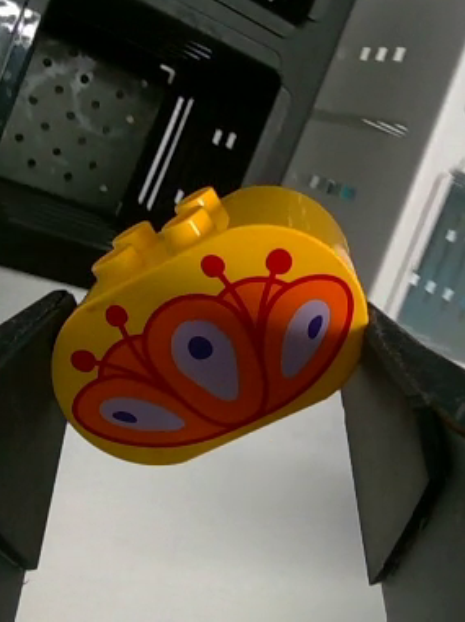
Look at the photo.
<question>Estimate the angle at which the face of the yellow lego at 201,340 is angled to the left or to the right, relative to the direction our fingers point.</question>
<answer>3° right.</answer>
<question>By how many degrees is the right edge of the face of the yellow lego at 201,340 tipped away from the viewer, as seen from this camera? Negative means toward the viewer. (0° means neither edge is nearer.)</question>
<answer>0</answer>
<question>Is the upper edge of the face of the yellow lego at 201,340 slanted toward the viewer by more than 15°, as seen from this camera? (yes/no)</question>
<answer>Yes.</answer>
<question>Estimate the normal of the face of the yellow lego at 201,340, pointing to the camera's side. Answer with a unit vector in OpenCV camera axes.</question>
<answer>(0.04, 0.52, -0.85)</answer>
